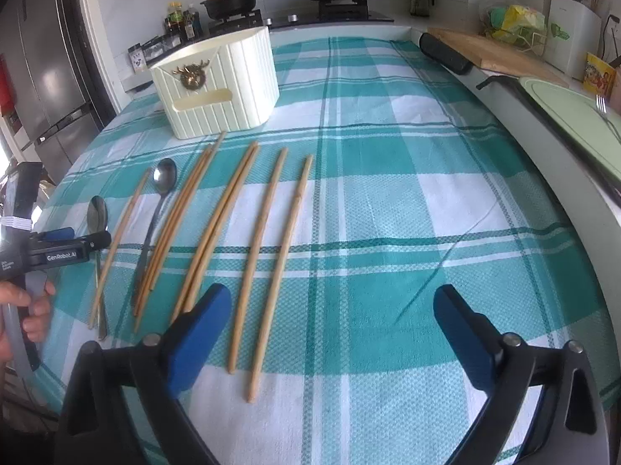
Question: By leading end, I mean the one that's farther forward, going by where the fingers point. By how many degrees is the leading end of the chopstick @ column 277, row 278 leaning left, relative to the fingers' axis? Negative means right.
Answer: -8

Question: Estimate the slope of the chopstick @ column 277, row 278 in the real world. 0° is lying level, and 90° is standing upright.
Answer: 1 degree

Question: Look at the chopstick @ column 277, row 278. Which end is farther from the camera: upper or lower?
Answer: upper

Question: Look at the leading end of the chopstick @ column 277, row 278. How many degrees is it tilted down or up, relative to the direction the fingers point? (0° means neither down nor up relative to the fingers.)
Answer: up by 34 degrees

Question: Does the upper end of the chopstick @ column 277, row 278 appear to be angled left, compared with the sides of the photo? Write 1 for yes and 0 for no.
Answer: 0

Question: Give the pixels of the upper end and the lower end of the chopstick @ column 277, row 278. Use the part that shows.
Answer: column 310, row 154 and column 250, row 402

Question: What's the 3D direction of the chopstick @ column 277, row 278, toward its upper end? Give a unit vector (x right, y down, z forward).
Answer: [0.16, -0.80, 0.58]

